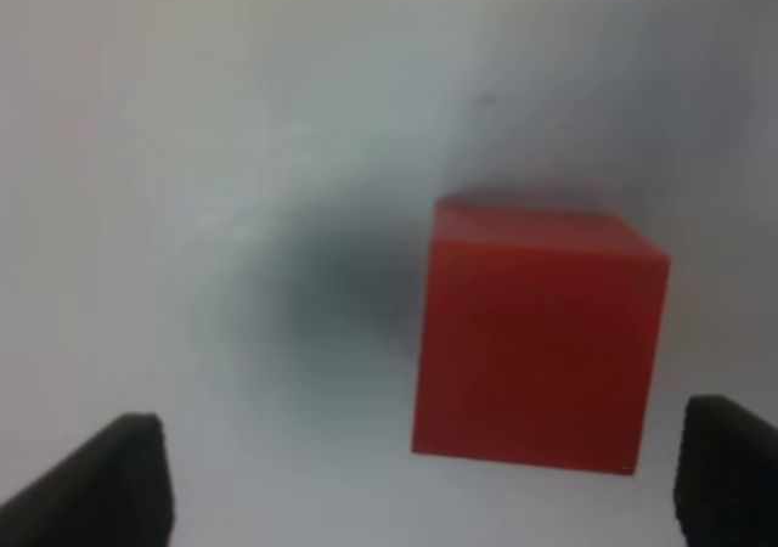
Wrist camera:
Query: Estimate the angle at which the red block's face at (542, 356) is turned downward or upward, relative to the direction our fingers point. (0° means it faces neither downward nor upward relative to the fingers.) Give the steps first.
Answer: Normal (right, down, forward): [-0.02, 0.25, -0.97]
Fingers: [-0.03, -0.41, 0.91]
Result: upward by 10°
